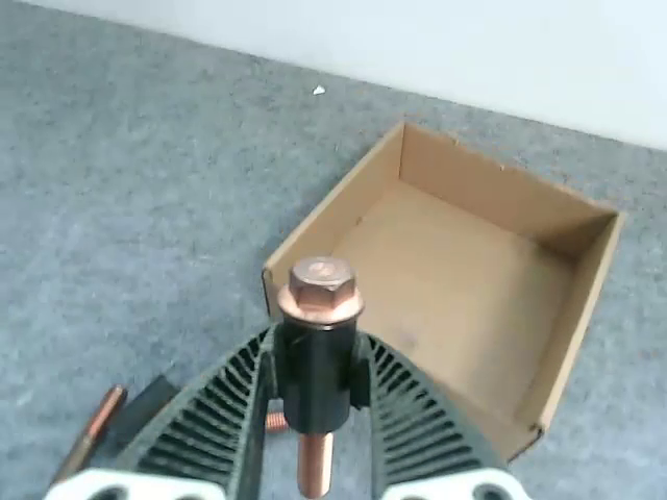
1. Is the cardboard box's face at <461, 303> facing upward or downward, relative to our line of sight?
Up.
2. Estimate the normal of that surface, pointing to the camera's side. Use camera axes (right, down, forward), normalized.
[0.03, -0.60, -0.80]
